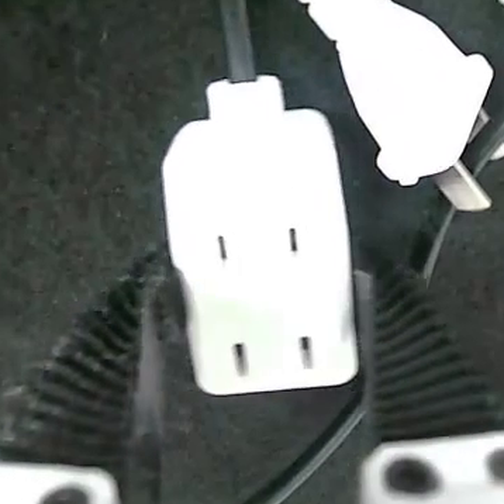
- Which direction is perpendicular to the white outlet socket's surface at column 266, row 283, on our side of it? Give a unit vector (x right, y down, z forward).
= [-0.04, 0.48, -0.88]
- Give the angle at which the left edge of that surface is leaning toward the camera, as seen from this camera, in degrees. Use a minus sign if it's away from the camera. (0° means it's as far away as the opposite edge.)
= -1
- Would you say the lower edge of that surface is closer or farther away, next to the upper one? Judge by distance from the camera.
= Farther away.
